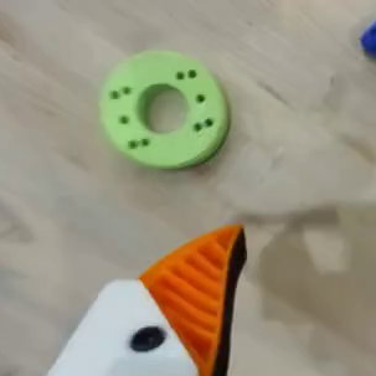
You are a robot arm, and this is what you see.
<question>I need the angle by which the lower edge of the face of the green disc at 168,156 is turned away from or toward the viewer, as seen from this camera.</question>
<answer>Toward the viewer by 5 degrees.</answer>
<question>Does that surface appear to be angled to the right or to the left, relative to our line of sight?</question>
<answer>To the left.</answer>
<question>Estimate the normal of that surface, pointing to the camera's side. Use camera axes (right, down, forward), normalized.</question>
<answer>[-0.24, -0.03, -0.97]</answer>
